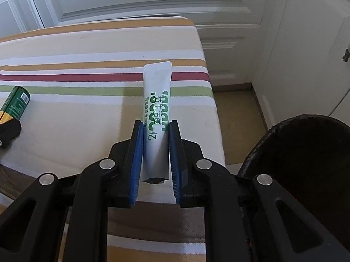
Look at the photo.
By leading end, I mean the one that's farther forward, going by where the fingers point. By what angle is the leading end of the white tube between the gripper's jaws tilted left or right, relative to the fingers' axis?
Right by 2°.

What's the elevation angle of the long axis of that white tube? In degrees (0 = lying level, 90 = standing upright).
2°.

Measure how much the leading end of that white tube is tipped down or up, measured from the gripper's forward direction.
Up by 33°.

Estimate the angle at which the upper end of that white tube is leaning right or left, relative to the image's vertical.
Right by 2°.

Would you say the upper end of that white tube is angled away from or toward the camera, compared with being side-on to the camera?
Away from the camera.

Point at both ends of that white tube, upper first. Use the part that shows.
(x=158, y=61) and (x=153, y=184)

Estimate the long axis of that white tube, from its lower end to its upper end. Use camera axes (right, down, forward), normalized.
[-0.02, -0.89, 0.45]

